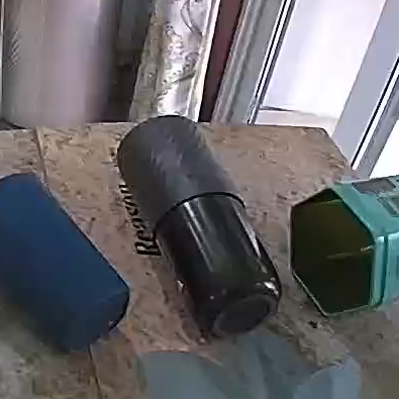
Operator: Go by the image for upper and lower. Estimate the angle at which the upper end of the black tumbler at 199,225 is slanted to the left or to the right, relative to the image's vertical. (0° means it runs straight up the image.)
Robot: left by 26 degrees
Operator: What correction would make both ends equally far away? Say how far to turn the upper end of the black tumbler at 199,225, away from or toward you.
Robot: turn it toward me by 33 degrees
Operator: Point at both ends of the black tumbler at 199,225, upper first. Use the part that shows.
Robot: 146,121 and 248,330
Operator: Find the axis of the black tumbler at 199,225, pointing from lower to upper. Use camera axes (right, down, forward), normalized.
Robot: x=-0.37, y=-0.75, z=0.55
